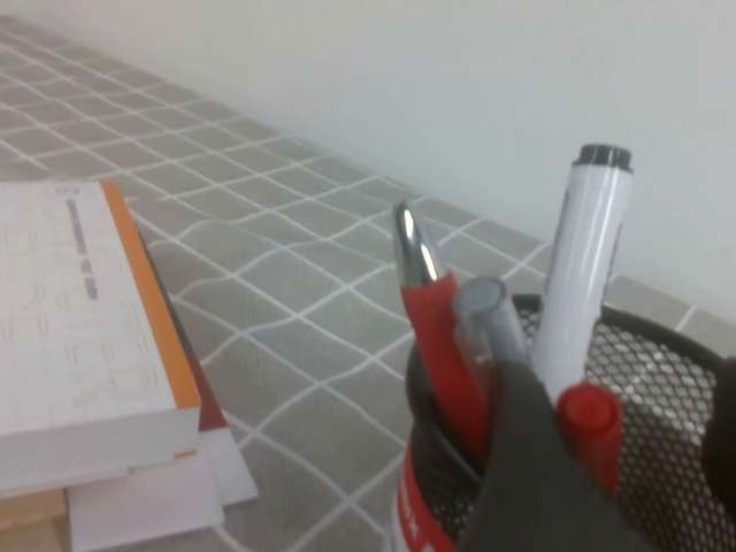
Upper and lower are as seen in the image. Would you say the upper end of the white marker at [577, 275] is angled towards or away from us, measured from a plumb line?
away
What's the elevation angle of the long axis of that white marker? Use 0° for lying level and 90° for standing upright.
57 degrees
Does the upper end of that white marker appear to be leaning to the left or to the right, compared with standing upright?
left
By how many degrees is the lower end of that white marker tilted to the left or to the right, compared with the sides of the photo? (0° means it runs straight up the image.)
left by 13 degrees
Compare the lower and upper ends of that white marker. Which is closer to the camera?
lower
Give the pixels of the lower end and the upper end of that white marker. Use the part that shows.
[549, 401] and [607, 145]
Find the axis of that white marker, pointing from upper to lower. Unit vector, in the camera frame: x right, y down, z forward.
(-0.24, 0.97, -0.09)
